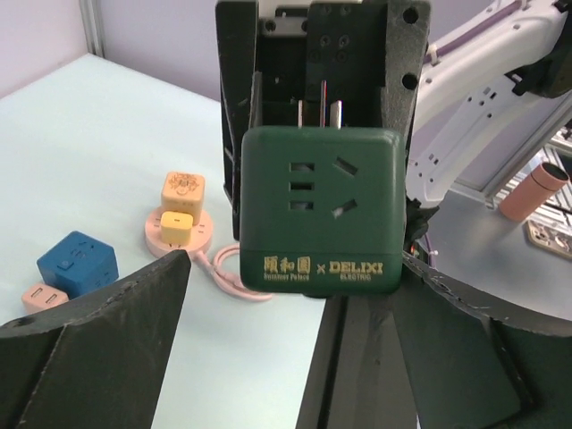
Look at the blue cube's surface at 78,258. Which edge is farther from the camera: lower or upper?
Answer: The upper edge
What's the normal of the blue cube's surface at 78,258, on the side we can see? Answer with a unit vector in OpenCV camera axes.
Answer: (0.27, -0.68, -0.68)
